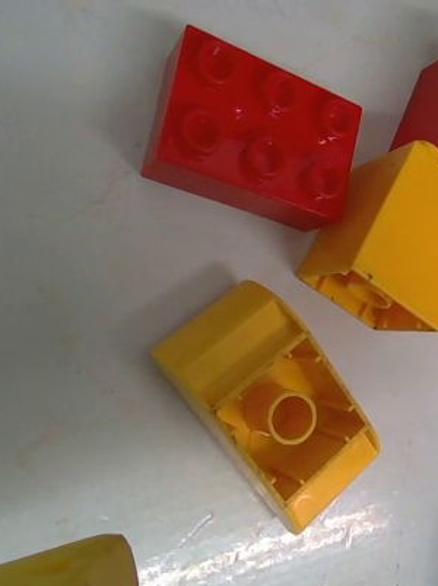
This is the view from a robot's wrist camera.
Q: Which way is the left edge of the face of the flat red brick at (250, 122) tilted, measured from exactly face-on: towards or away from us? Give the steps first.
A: Normal (right, down, forward): [0.29, -0.02, -0.96]
Result: Towards
